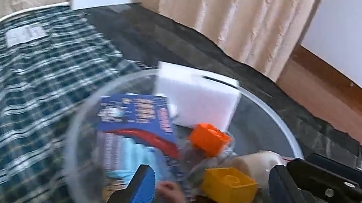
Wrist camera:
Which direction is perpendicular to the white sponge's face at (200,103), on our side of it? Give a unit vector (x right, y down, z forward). x=-0.16, y=0.49, z=-0.86
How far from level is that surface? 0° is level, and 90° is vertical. 80 degrees
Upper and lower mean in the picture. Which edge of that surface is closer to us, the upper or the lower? Upper
